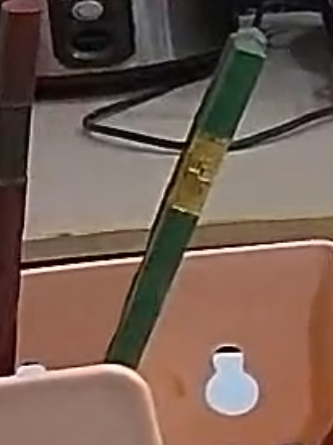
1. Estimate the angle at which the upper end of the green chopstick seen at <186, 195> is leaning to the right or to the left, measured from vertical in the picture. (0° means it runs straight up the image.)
To the right by 22 degrees
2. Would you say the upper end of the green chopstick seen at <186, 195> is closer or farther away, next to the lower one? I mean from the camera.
Closer
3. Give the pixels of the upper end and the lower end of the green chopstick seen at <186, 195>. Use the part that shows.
<255, 28> and <119, 365>
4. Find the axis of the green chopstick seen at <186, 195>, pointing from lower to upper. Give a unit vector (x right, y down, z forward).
(0.32, -0.85, -0.42)
